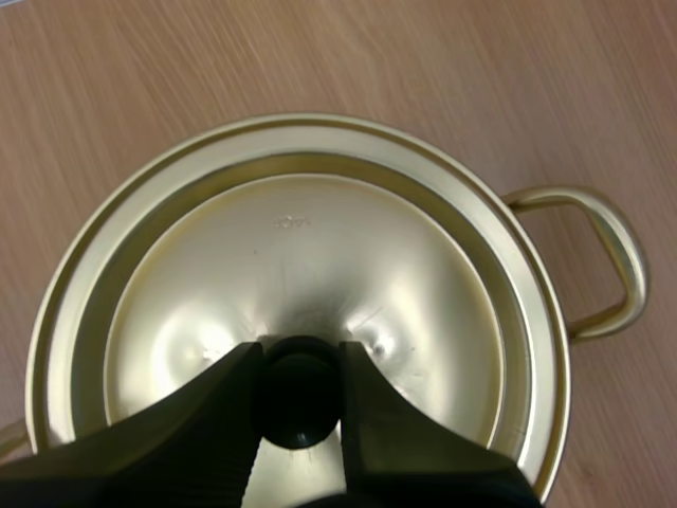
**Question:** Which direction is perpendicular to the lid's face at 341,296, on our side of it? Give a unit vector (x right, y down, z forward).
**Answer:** (0.03, -0.04, -1.00)

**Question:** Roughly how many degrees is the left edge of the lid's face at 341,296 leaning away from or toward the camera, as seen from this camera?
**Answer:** Toward the camera by 2 degrees.

